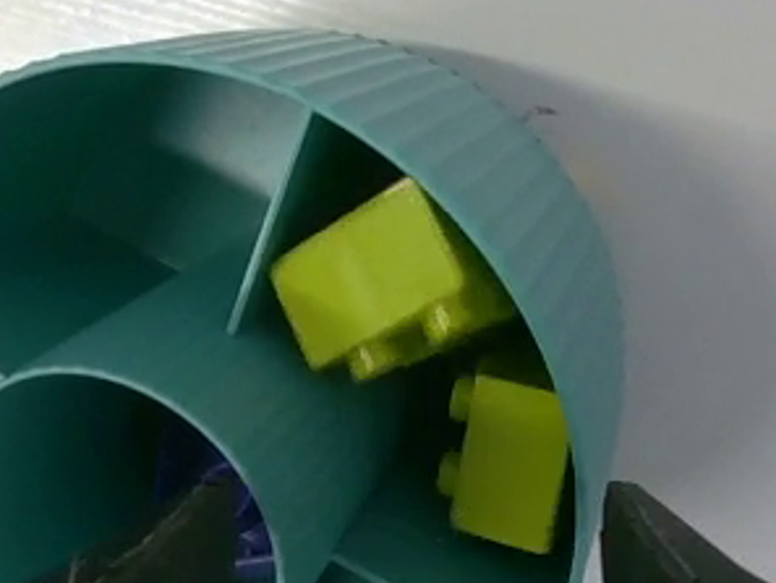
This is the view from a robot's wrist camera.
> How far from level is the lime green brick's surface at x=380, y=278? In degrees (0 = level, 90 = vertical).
2 deg
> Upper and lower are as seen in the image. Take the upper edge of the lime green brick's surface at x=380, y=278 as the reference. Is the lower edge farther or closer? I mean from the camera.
farther
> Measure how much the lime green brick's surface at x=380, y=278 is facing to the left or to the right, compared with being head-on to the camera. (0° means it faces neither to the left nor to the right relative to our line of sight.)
left by 18 deg
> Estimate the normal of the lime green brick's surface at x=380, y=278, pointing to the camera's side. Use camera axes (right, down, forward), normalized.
(-0.29, 0.28, -0.92)
